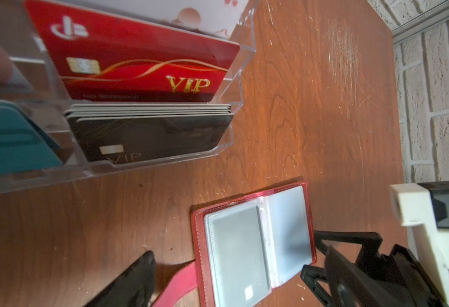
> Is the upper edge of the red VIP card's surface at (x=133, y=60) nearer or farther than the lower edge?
nearer
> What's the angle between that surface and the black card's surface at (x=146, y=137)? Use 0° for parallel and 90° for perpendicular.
10 deg
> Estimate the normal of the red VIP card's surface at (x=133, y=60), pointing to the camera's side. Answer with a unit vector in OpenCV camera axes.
[0.30, 0.92, -0.25]
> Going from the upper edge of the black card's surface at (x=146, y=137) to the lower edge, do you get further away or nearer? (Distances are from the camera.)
further away
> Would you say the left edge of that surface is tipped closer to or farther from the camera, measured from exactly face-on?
closer to the camera
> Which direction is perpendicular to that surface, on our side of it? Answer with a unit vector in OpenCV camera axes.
[0.35, 0.85, -0.40]
